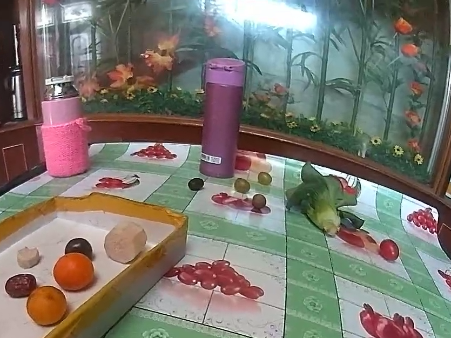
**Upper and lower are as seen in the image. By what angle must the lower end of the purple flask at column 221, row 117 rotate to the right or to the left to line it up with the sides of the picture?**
turn it to the right by 5 deg

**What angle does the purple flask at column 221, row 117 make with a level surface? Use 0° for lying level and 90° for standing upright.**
89 deg

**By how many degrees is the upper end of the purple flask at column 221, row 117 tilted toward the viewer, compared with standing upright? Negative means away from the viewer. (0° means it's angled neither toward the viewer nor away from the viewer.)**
0

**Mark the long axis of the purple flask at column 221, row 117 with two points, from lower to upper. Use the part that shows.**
column 216, row 177 and column 225, row 58

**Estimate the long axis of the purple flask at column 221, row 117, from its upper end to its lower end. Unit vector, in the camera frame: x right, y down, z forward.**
(-0.13, 0.95, 0.27)

